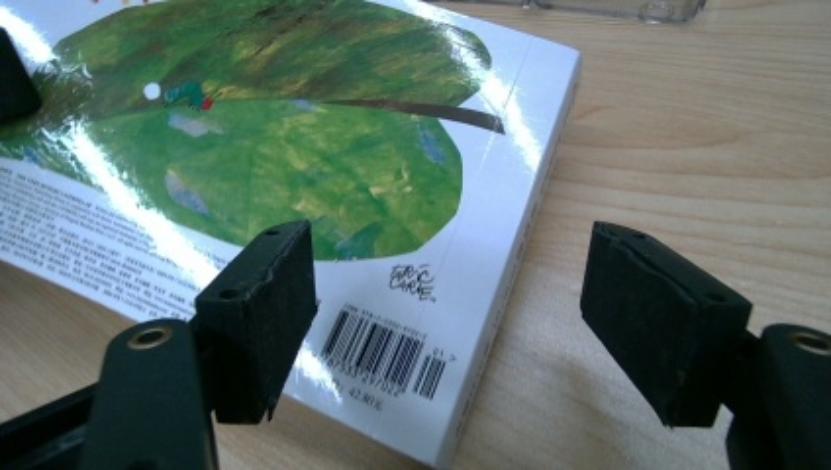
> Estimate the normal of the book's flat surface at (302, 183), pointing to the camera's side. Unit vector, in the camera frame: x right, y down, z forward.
(-0.05, -0.33, -0.94)
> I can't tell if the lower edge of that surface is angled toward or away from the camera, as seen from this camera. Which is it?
toward
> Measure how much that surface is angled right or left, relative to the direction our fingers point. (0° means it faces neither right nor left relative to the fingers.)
left by 4 degrees
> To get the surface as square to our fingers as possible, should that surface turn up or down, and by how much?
turn it down by 37 degrees
